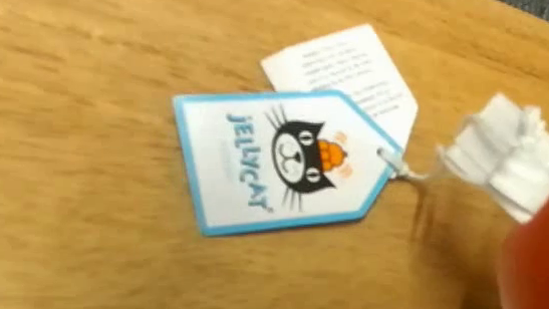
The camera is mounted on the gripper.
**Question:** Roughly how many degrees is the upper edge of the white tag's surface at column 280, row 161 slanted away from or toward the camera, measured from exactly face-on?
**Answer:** 18 degrees away

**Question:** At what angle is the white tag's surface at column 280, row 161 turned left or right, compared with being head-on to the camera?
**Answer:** 11 degrees right

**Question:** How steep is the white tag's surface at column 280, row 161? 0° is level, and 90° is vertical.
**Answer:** 2 degrees

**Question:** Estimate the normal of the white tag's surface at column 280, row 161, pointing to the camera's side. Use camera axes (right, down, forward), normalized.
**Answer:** x=0.17, y=-0.31, z=-0.93

